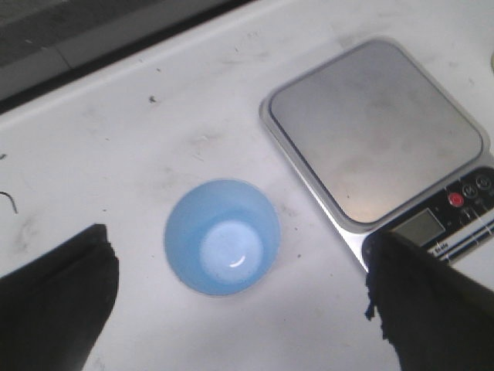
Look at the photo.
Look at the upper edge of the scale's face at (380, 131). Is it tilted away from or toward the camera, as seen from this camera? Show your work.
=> Normal (right, down, forward): x=-0.03, y=-0.31, z=-0.95
Result: Away from the camera
